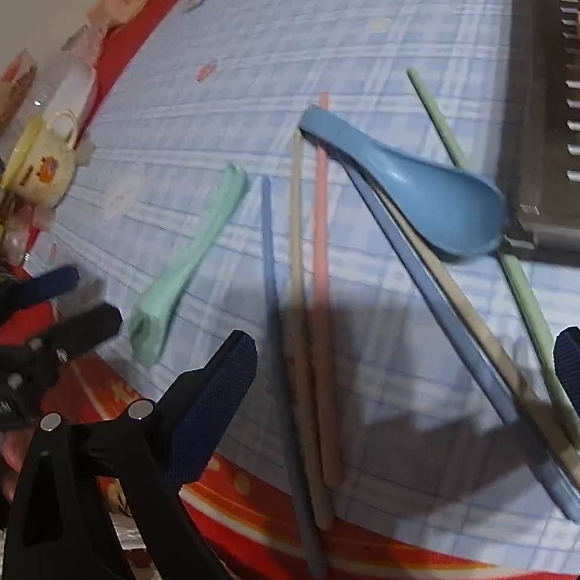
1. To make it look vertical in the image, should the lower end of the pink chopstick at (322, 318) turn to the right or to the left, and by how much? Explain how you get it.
Ends: lower (334, 487); upper (322, 145)
Result: Turn it left by 2°.
